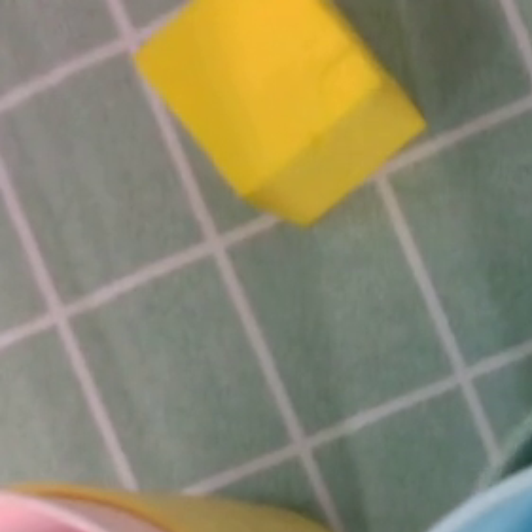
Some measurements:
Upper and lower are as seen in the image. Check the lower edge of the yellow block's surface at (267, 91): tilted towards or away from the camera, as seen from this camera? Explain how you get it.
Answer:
Normal (right, down, forward): (-0.30, -0.11, -0.95)
Result: Towards.
